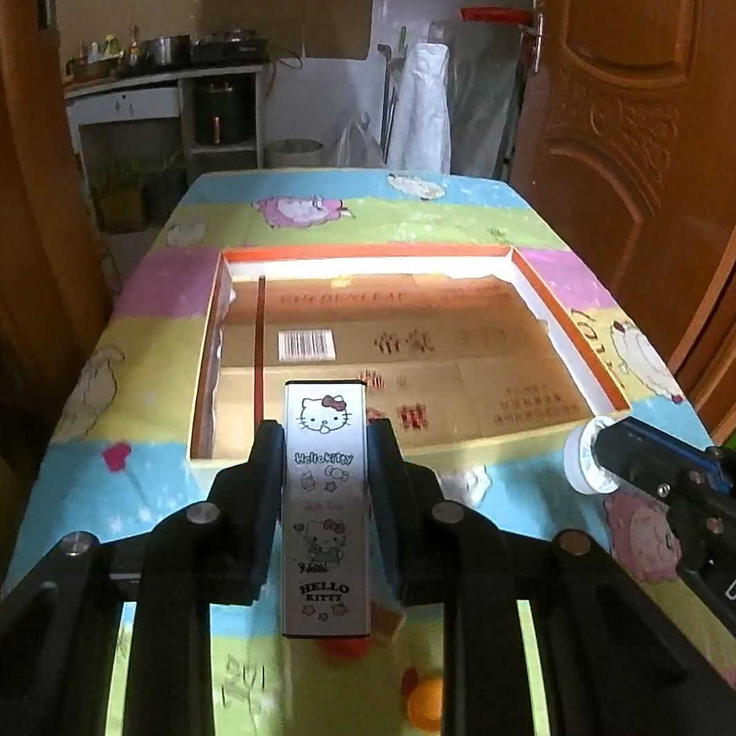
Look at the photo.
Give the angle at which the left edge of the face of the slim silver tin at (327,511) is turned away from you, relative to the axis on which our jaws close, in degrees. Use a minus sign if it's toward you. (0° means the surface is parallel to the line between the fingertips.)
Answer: -4
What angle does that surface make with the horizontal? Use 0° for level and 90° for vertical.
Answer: 18 deg
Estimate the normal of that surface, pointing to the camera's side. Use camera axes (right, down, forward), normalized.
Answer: (0.16, -0.42, -0.89)
